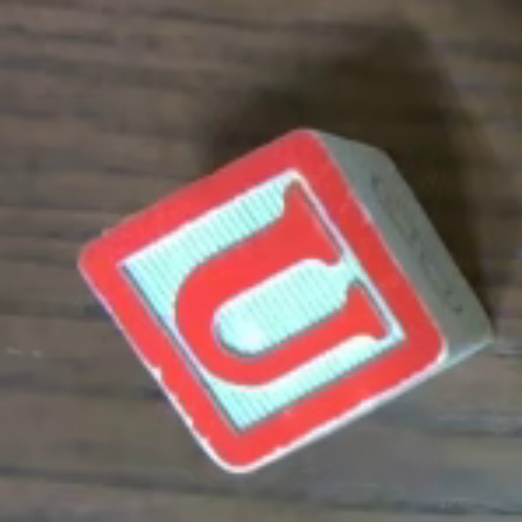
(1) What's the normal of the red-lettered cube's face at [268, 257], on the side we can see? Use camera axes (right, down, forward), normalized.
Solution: (-0.34, 0.01, -0.94)
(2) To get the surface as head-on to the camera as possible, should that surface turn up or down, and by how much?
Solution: Turn it 1 deg up.
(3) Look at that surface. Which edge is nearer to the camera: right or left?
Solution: The right edge.
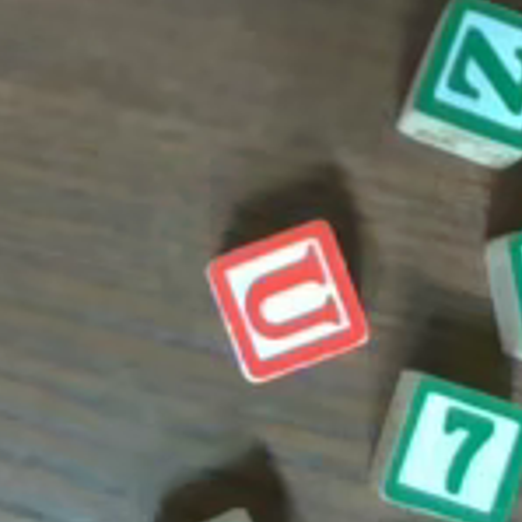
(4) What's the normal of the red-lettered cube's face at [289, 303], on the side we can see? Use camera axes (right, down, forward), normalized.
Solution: (-0.02, -0.06, -1.00)
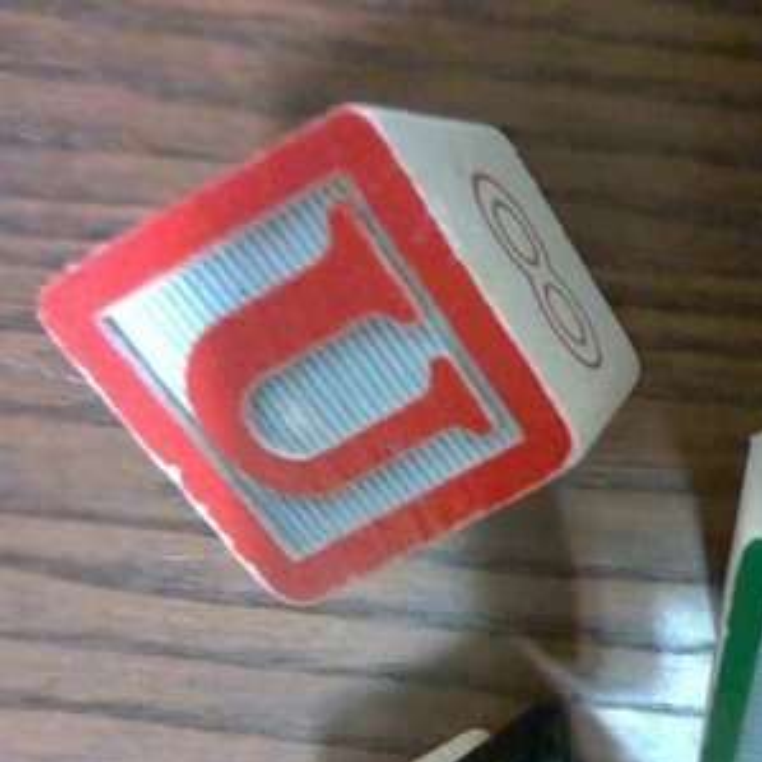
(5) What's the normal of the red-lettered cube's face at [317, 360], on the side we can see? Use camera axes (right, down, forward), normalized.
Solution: (-0.43, 0.22, -0.88)
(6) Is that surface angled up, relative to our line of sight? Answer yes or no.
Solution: No.
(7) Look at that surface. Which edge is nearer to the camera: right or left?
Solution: The right edge.
